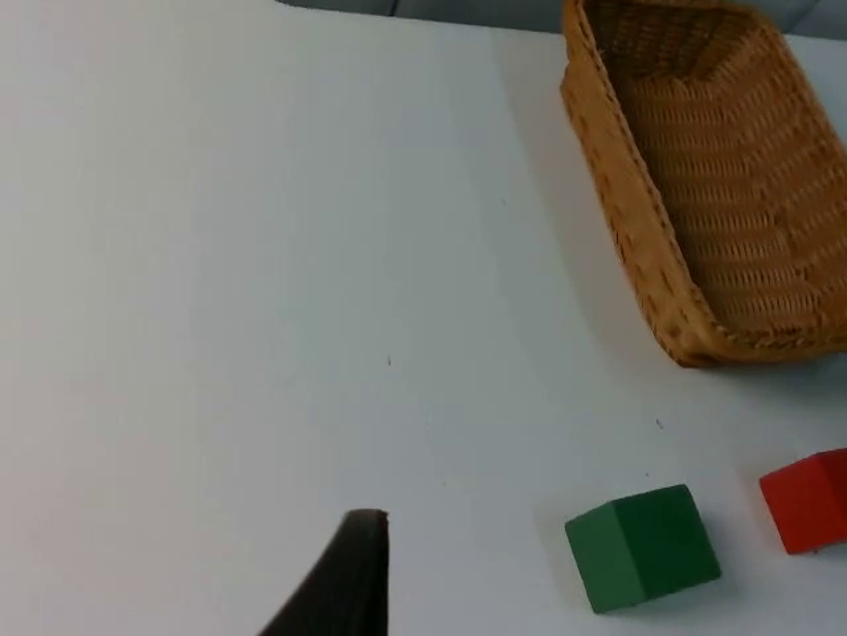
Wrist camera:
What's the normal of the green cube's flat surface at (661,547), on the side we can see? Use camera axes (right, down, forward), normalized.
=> [0.32, -0.47, -0.82]
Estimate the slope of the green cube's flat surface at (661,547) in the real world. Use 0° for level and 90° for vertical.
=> 1°
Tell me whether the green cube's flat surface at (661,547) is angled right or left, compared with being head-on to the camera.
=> right
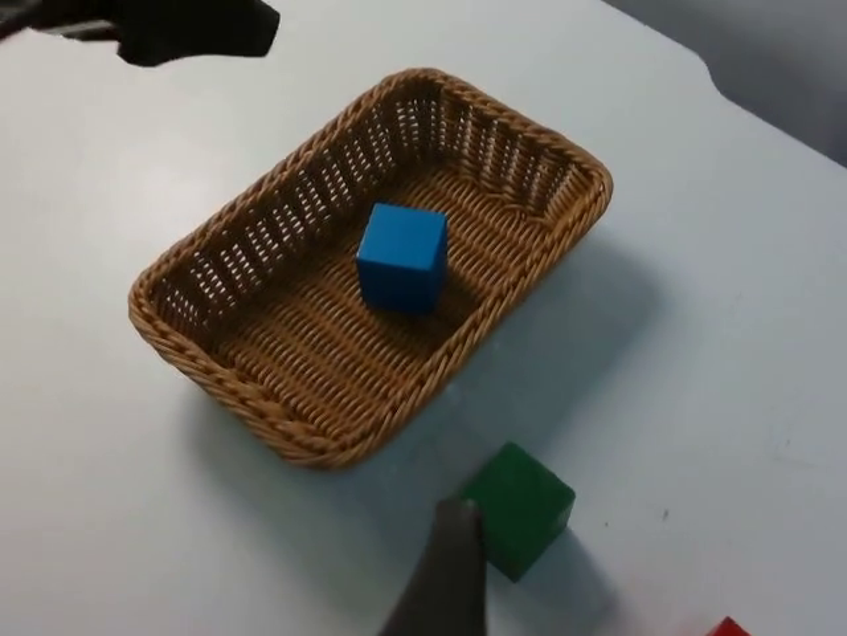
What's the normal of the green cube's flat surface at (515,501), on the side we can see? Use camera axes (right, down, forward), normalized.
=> [-0.01, -0.55, -0.83]
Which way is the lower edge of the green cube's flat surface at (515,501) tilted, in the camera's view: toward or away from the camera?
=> toward
